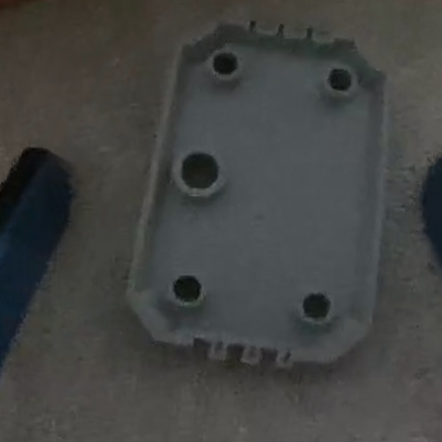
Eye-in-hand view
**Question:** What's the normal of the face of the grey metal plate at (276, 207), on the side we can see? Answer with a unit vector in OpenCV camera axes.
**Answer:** [0.00, -0.18, -0.98]

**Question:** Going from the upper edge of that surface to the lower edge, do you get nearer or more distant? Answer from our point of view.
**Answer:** nearer

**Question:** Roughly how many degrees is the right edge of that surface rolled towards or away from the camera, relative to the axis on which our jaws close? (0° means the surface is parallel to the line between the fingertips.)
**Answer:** 1° away from the camera

